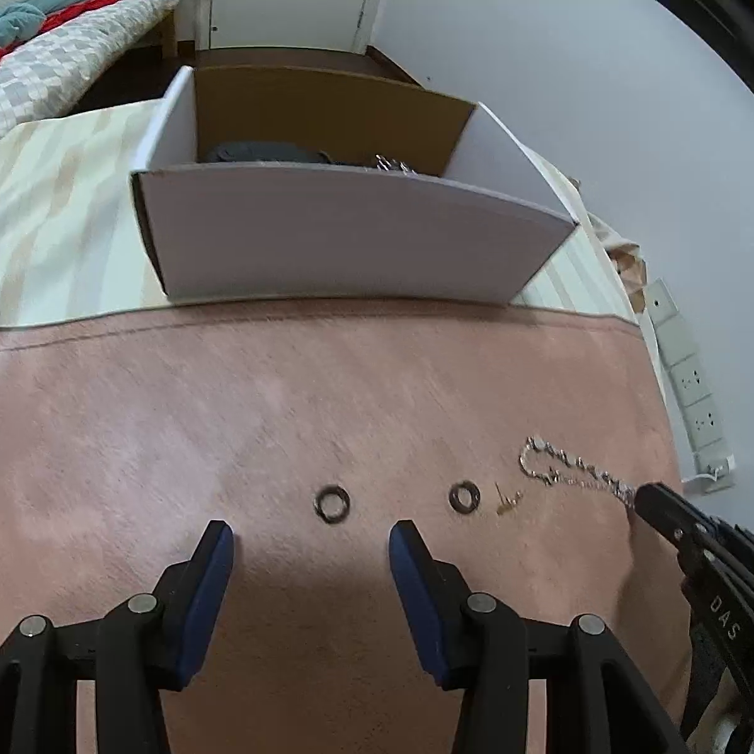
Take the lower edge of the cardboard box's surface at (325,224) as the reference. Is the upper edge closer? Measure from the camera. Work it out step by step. Normal (right, down, forward): x=0.18, y=0.89, z=-0.41
Result: Yes
